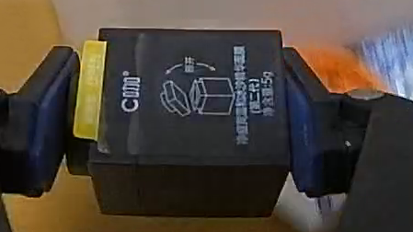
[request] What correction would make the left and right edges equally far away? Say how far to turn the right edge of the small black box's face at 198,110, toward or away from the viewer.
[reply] Turn it toward the viewer by 4°
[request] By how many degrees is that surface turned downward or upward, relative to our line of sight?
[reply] Upward by 28°
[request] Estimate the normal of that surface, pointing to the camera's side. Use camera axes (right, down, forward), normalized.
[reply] (0.06, -0.47, -0.88)
